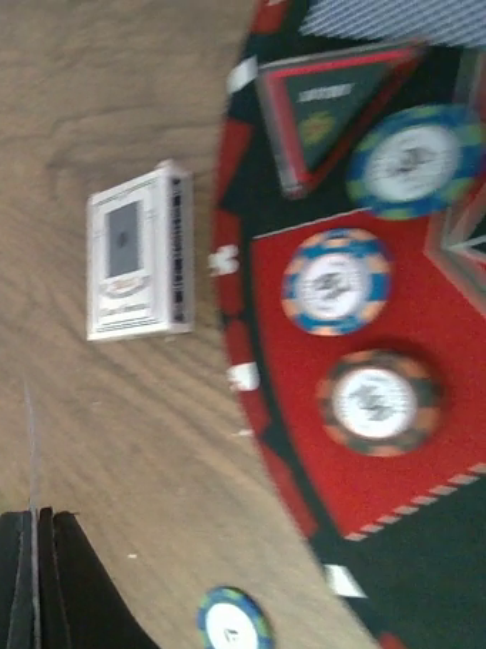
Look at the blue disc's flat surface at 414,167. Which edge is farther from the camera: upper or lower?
upper
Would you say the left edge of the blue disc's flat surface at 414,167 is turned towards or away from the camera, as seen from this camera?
away
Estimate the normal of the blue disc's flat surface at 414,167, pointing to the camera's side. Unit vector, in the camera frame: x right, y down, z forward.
(-0.57, -0.08, -0.82)
